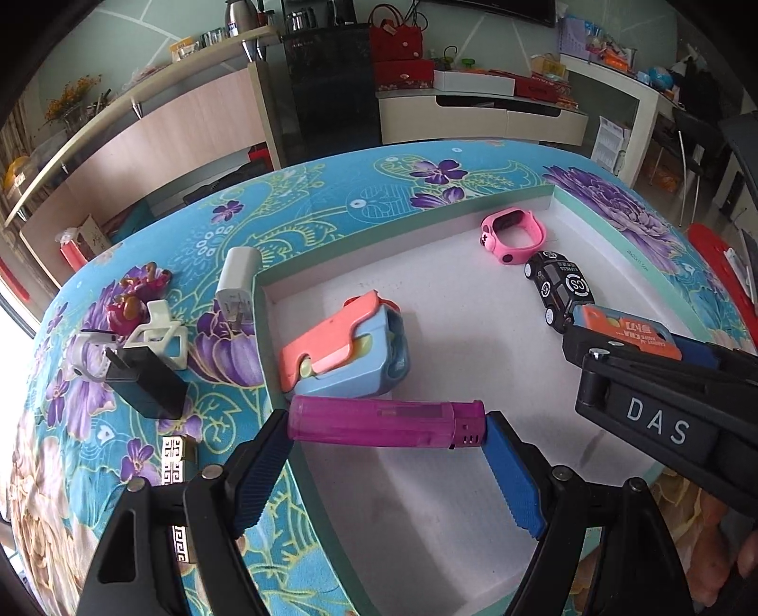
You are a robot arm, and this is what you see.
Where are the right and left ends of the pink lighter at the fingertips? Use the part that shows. (485, 426) and (288, 415)
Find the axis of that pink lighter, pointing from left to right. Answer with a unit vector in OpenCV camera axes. (1.00, 0.06, -0.03)
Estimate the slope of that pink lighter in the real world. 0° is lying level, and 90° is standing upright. 6 degrees
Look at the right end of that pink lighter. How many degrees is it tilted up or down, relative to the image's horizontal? 3 degrees down
